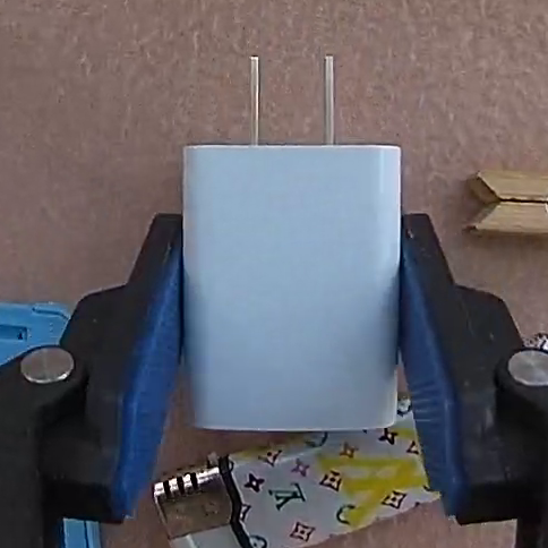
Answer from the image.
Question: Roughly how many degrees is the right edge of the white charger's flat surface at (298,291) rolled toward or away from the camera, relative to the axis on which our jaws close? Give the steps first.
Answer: Normal (right, down, forward): x=-0.02, y=0.11, z=-0.99
Line between the fingertips: x=1.00, y=0.01, z=-0.02
Result: 0°

